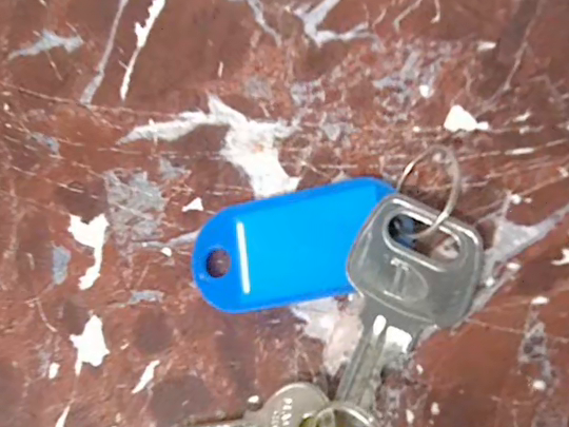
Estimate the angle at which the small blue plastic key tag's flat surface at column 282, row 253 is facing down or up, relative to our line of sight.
Up by 10 degrees.
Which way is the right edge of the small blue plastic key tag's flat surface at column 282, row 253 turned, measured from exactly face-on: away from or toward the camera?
Toward.
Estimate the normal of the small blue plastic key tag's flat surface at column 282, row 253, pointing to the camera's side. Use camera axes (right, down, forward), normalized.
[-0.37, -0.20, -0.91]
